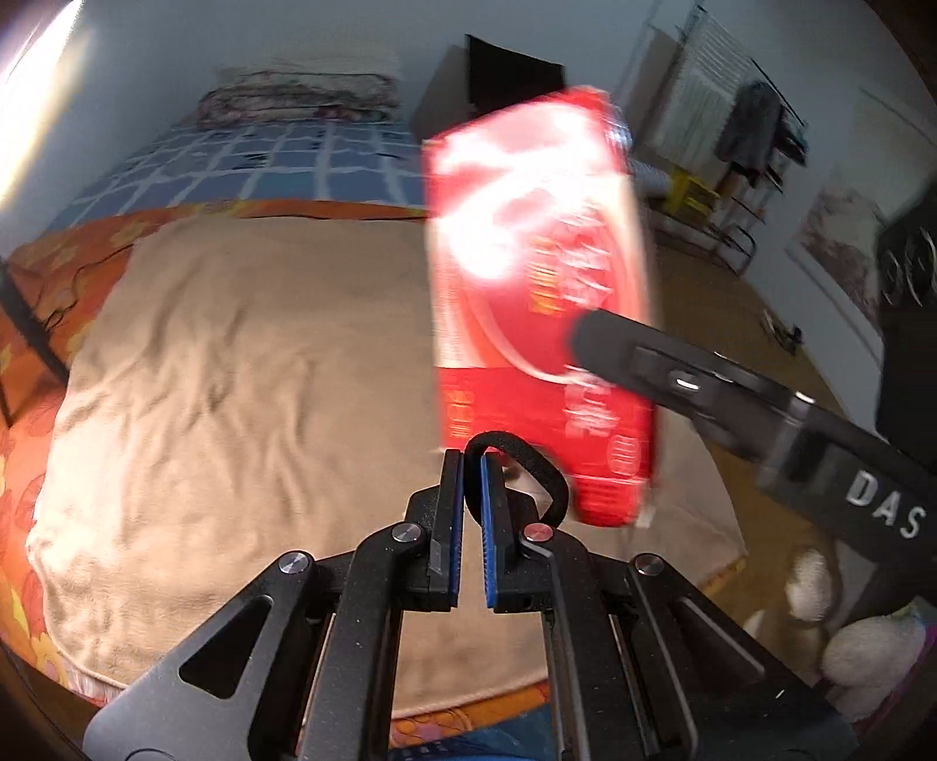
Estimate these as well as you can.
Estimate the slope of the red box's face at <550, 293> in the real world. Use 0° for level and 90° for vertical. 67 degrees
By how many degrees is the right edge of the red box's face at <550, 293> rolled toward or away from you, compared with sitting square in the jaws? toward by 34 degrees
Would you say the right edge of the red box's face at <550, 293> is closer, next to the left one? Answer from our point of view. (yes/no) yes
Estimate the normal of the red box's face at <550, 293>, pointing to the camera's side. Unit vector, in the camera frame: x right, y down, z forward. [-0.55, 0.10, -0.83]
